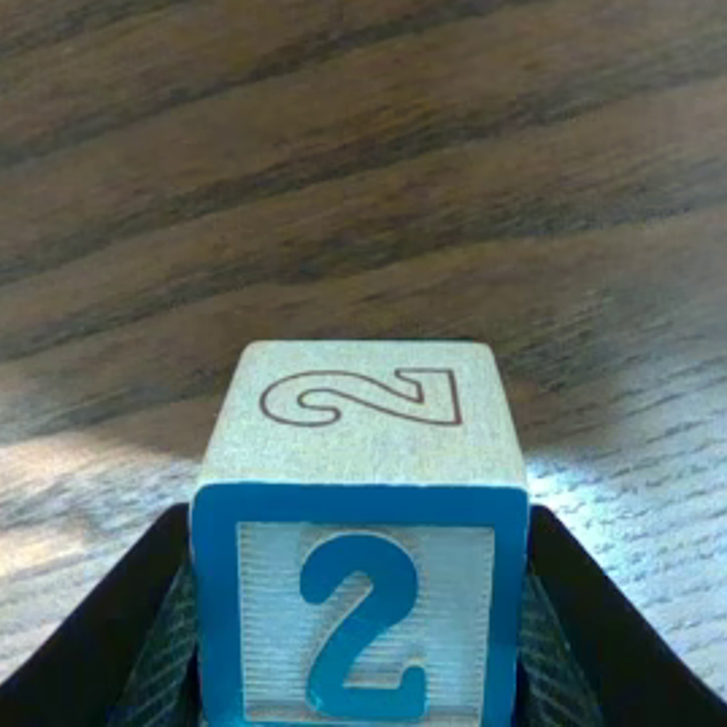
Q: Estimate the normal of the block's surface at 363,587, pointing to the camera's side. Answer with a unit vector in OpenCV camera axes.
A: [0.01, 0.33, -0.94]
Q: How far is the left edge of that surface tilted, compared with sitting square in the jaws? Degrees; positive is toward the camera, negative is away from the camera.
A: 0
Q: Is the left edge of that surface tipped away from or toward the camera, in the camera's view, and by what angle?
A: 0°
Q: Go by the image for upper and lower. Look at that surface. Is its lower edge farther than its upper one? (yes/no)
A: Yes
